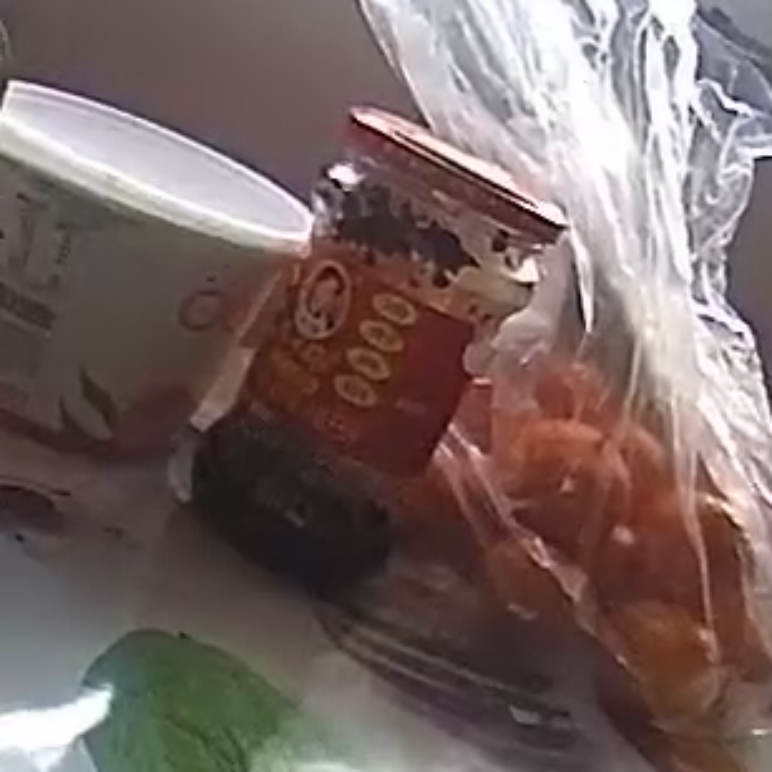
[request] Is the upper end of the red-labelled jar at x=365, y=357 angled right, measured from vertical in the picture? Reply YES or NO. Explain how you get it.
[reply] Ends: upper x=461, y=150; lower x=263, y=565
Result: YES
